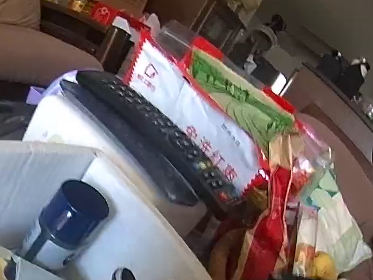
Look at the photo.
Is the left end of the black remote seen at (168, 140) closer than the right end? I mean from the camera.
No
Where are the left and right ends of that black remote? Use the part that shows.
(79, 70) and (245, 224)
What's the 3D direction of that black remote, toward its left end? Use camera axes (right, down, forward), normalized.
(-0.69, -0.64, 0.34)
